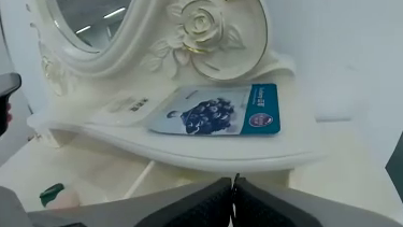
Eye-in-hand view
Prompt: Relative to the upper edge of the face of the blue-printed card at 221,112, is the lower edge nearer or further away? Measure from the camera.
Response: nearer

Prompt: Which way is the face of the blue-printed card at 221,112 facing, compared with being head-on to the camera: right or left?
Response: left

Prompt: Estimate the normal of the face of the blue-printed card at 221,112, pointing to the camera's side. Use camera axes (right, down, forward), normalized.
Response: (-0.23, -0.82, -0.52)

